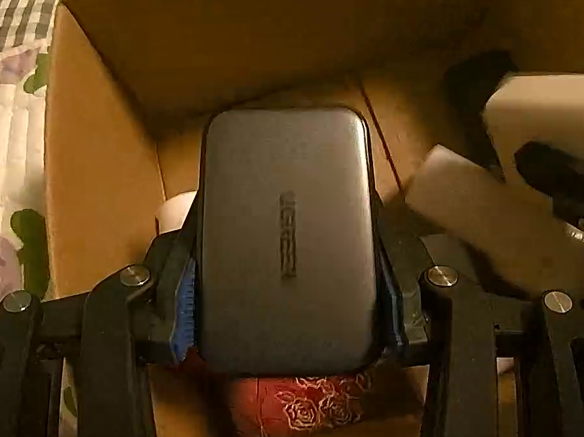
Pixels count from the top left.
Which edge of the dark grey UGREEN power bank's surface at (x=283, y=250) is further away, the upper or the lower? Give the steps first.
Normal (right, down, forward): [-0.03, -0.23, -0.97]
Result: Upper.
